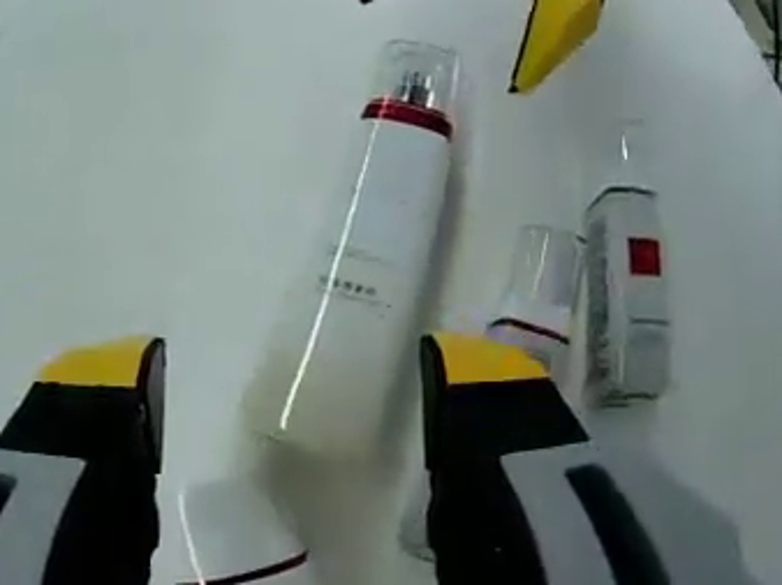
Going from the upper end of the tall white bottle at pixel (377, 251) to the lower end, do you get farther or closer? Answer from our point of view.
closer
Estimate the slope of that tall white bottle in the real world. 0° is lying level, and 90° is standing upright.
1°
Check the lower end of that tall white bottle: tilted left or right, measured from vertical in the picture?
left
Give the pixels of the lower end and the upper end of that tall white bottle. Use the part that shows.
(310, 450) and (428, 45)
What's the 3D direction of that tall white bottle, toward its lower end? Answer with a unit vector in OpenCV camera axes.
[-0.24, 0.91, -0.33]
